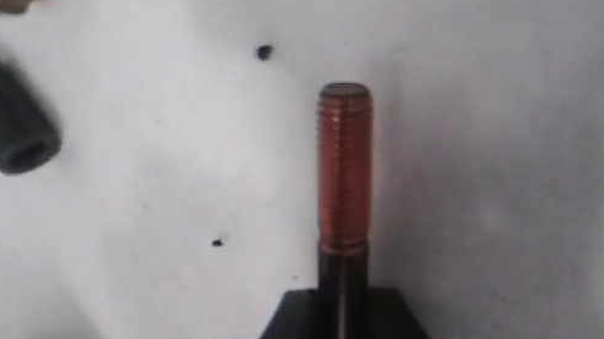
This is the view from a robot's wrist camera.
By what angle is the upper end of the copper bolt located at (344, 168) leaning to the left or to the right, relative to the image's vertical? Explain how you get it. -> Ends: upper (344, 83); lower (344, 254)
Result: 0°.
